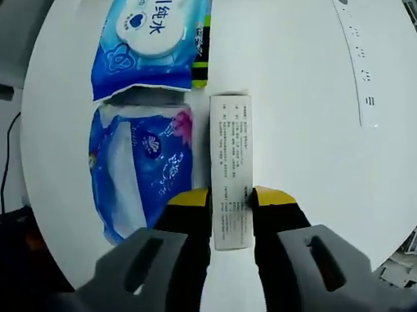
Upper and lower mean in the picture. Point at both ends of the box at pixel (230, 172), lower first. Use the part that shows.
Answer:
(232, 249) and (229, 95)
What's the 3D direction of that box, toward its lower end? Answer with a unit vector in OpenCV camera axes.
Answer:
[-0.02, 0.99, -0.13]
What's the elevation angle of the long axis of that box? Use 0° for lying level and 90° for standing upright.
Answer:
15°
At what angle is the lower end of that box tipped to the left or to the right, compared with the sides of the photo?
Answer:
right by 1°
